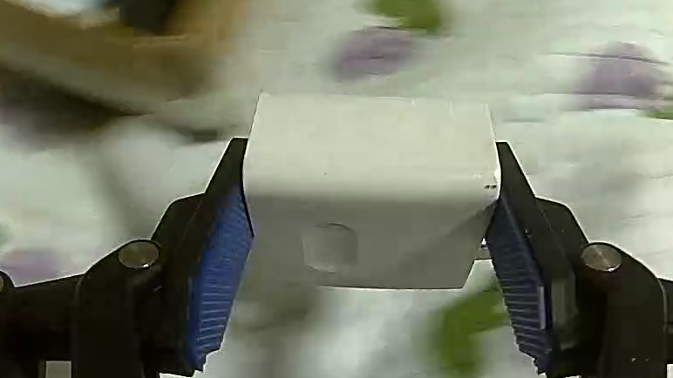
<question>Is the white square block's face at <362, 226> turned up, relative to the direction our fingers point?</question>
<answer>No.</answer>
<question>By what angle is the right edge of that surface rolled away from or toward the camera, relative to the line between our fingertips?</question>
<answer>1 degree toward the camera.</answer>
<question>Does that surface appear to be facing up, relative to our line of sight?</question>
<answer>No.</answer>
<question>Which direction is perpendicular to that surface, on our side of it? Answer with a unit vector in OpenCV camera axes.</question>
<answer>[-0.06, 0.75, -0.66]</answer>
